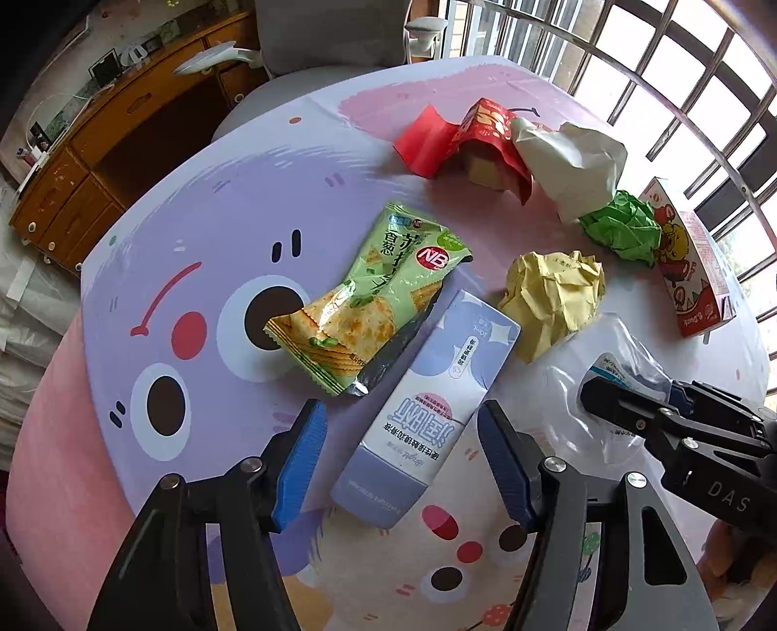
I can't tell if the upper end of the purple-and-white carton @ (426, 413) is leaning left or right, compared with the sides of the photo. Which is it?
Right.
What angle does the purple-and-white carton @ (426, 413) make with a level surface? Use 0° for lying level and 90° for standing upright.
0 deg.
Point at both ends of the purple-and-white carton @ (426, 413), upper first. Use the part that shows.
(490, 305) and (355, 516)
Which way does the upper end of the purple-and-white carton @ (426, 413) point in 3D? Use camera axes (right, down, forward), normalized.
x=0.55, y=-0.79, z=0.27
